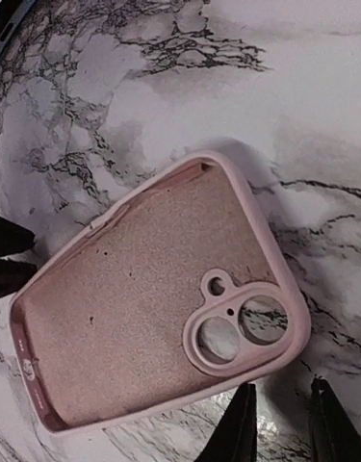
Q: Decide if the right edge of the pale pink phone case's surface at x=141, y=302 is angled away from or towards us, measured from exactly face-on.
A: Towards.
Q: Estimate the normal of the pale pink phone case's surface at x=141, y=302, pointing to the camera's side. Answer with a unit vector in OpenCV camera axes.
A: [-0.54, -0.09, -0.84]
